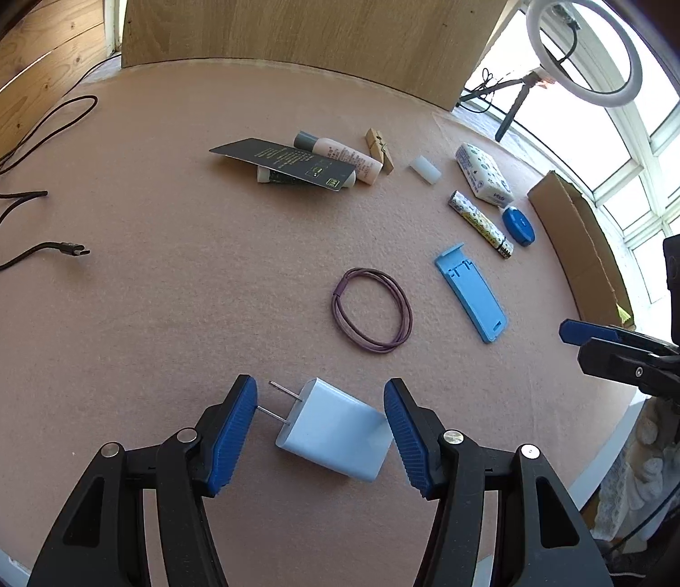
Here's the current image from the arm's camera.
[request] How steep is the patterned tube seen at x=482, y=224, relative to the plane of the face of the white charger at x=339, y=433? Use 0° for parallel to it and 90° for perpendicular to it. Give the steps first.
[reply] Ends: right x=511, y=254; left x=451, y=195
Axis, left to right (right, down, forward): [0.77, 0.64, 0.00]
Other normal: [0.32, -0.37, -0.87]
Result: 1°
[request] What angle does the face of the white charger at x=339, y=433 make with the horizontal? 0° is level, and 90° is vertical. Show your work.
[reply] Normal (right, down, forward): [0.32, -0.37, -0.87]
Up: [0.32, -0.40, -0.86]
Result: 2°
